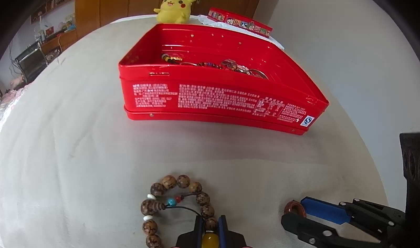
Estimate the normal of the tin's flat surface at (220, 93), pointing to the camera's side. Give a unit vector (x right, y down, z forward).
(0.10, 0.70, -0.71)
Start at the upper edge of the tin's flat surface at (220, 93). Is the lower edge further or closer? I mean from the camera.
further
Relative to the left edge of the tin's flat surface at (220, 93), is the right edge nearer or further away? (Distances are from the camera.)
further away
